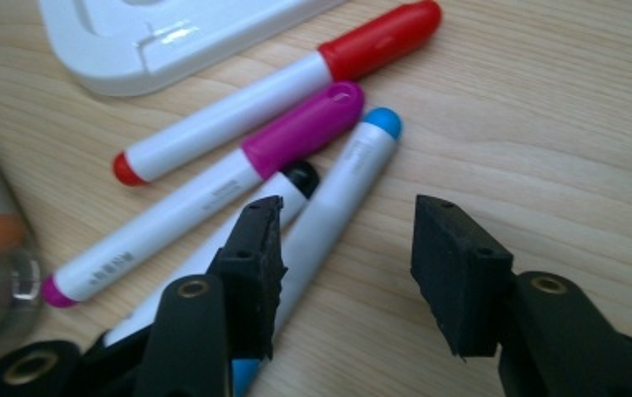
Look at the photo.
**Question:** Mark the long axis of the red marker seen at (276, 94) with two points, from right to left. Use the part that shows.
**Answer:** (440, 10) and (117, 176)

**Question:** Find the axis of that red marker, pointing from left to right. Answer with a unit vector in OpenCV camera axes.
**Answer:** (0.90, -0.44, -0.07)

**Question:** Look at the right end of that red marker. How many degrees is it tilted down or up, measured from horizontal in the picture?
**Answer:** 27° up.

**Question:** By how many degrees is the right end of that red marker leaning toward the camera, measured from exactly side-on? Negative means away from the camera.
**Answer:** 3

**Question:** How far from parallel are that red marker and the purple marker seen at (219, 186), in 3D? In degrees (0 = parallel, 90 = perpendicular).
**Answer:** 8°.

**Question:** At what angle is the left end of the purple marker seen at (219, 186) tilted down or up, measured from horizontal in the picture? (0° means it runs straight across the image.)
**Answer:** 33° down.

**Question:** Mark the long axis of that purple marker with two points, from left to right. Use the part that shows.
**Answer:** (46, 300) and (362, 92)

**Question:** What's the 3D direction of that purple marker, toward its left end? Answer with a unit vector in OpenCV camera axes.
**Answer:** (-0.84, 0.55, 0.02)

